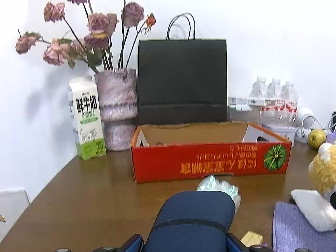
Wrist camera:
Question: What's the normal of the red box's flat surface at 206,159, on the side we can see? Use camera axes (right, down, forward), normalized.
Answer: [0.07, 0.22, -0.97]

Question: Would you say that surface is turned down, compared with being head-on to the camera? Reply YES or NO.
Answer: YES

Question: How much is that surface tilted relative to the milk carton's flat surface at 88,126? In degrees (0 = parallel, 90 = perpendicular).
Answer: 34 deg

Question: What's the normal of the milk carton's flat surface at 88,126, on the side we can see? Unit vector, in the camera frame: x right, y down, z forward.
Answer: [0.61, 0.10, -0.79]

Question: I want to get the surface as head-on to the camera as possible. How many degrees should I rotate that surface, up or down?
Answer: turn it up by 4 deg

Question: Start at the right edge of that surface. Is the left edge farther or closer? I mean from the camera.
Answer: closer

